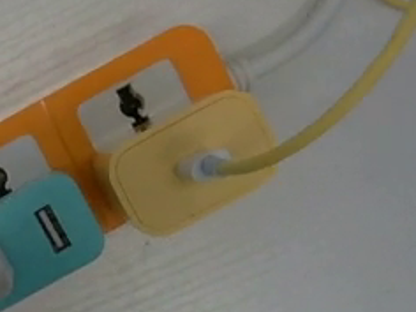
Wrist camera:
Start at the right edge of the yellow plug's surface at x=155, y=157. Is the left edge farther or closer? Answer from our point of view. Closer
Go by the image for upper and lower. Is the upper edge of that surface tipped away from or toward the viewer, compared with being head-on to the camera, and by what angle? 2° away
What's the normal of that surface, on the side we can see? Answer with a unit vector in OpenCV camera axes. (0.25, -0.03, -0.97)
